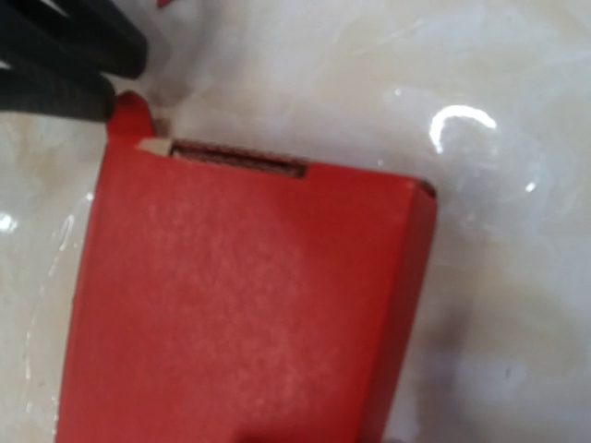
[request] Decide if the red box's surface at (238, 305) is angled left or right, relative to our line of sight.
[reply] left
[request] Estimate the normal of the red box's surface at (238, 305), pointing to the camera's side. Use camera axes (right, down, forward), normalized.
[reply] (-0.39, -0.07, -0.92)
